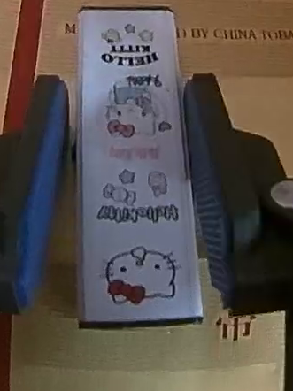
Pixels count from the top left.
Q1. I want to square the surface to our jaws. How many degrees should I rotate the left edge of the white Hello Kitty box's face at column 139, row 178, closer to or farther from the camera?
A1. Turn it 4 deg farther from the camera.

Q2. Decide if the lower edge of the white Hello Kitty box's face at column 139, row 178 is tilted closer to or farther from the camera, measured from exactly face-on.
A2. Closer.

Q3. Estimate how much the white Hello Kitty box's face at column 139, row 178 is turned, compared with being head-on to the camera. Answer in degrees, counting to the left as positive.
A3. -6

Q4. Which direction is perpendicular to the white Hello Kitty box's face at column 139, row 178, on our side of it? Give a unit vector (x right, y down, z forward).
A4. (0.11, -0.23, -0.97)

